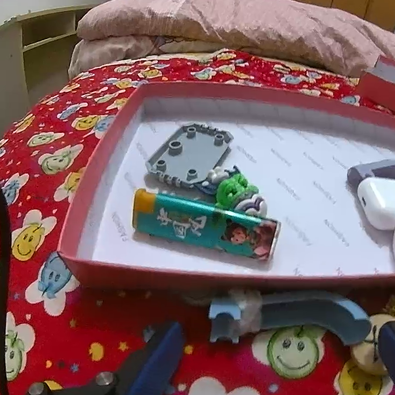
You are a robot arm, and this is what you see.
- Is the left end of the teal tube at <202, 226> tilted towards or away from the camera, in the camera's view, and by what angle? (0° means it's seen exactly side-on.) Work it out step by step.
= Ends: left <131, 209>; right <273, 243>
Axis, right to left (right, down, forward): (-0.95, -0.22, 0.20)
Result: Away by 10 degrees
